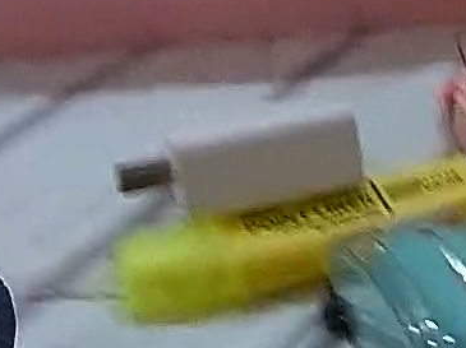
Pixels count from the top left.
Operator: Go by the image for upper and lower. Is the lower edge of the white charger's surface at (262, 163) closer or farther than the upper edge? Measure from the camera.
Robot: Farther.
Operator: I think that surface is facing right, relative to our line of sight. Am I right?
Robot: Yes.
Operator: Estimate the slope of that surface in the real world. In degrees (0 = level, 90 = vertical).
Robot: 60°.
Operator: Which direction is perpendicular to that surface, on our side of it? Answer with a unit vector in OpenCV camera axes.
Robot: (0.16, 0.22, -0.96)
